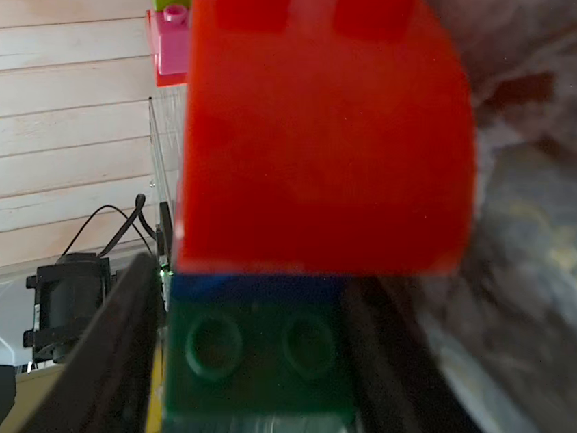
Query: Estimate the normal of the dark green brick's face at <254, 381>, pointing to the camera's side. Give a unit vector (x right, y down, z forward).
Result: x=0.14, y=-0.11, z=-0.98
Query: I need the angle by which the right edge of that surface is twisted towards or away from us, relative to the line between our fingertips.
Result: 4° away.
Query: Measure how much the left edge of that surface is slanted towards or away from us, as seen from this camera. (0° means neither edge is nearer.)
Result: 4° towards.
